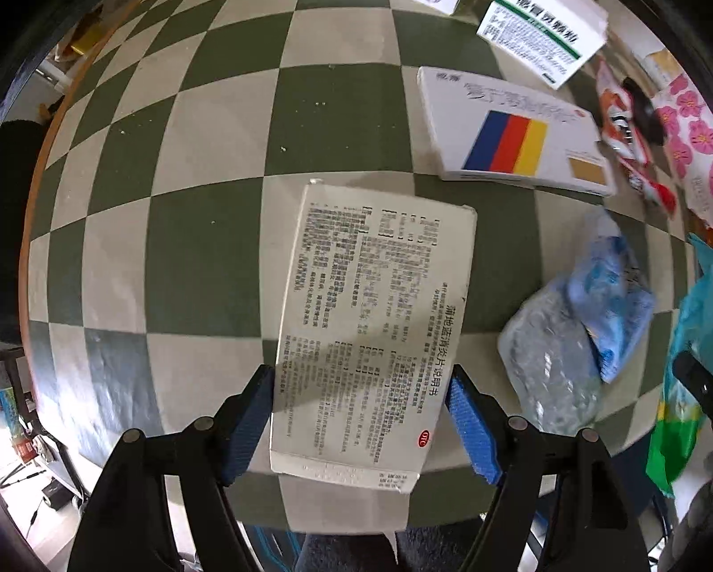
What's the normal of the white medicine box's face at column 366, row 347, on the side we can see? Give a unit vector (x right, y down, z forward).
(-0.05, -0.03, -1.00)
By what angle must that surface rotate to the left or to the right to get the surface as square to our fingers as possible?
Turn it right by 3°
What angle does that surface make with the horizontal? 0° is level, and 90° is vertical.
4°
